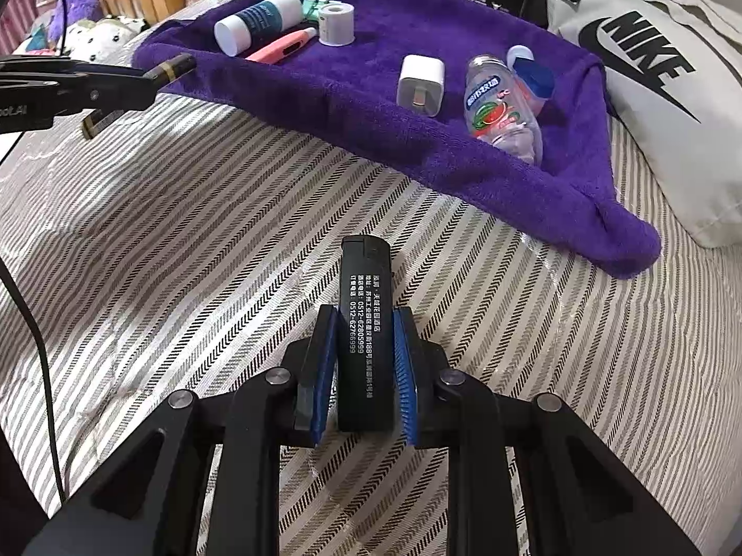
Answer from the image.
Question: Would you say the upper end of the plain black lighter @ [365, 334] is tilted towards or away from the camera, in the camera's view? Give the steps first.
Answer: Ends: upper [363, 235]; lower [367, 431]
Axis, lower to upper (right, down, forward): (-0.03, -0.94, 0.33)
Result: away from the camera

